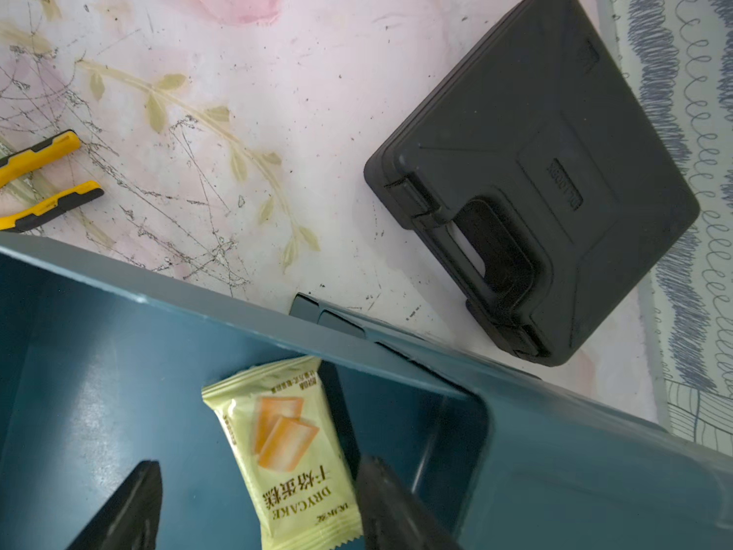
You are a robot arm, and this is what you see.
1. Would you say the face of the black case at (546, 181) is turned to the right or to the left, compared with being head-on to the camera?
Right
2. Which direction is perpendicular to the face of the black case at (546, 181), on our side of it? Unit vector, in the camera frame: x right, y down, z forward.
(0.42, 0.07, -0.91)
